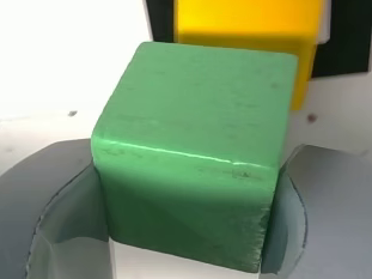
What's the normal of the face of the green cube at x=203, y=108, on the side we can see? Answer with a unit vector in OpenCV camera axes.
[-0.01, -0.71, -0.71]

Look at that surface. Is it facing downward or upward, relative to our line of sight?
Up.

